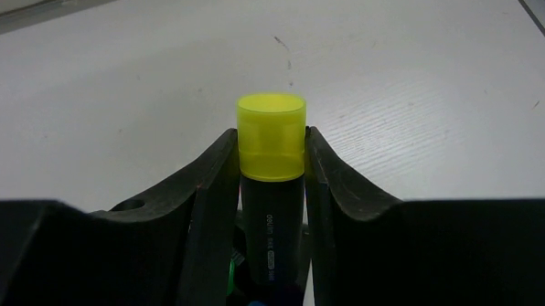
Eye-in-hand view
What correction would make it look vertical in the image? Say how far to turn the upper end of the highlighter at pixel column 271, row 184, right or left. Turn it 3 deg right
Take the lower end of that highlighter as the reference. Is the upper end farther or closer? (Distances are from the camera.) Closer
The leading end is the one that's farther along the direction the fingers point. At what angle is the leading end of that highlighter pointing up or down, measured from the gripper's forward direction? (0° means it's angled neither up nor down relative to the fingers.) 56 deg up
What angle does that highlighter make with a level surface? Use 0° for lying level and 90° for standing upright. 41 deg
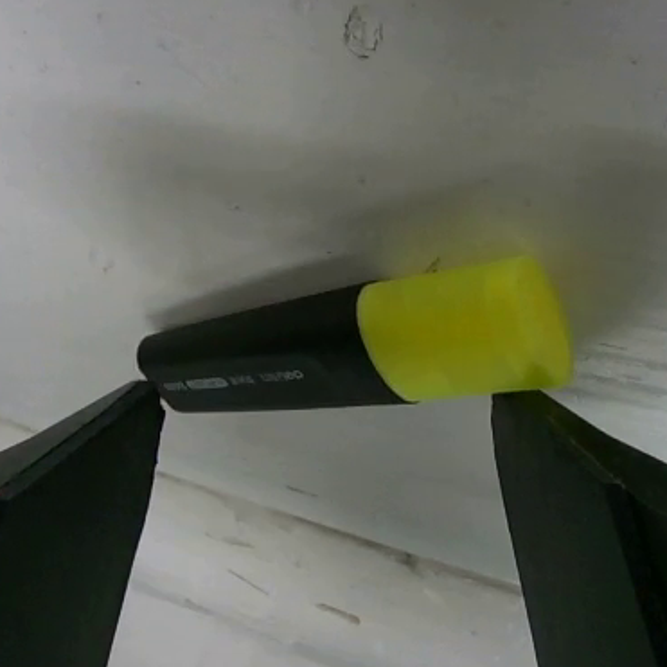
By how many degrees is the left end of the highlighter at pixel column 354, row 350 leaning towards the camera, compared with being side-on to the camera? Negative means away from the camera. -40
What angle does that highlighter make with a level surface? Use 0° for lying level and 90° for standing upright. 0 deg
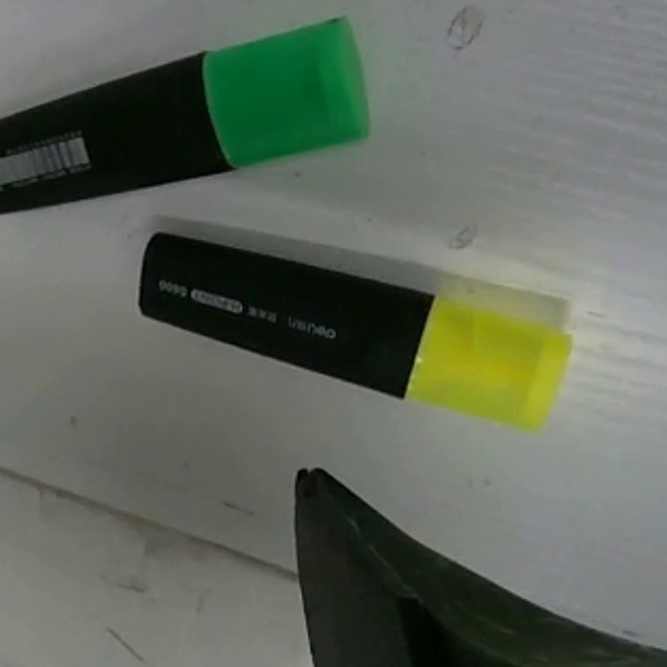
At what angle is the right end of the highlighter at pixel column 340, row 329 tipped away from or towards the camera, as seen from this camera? 7 deg towards the camera
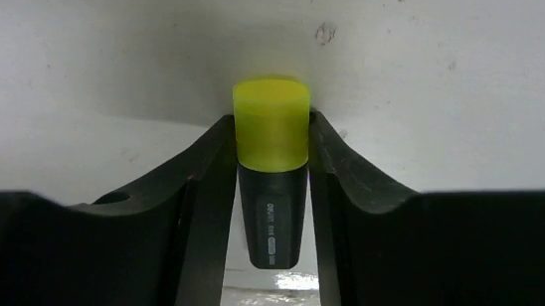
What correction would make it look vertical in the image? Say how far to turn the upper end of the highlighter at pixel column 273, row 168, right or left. 0 deg
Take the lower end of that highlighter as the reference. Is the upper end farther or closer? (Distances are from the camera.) Closer
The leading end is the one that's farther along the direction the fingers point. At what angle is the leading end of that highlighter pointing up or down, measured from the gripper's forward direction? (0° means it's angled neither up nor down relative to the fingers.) 63 deg up
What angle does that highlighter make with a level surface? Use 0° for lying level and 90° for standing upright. 10 deg
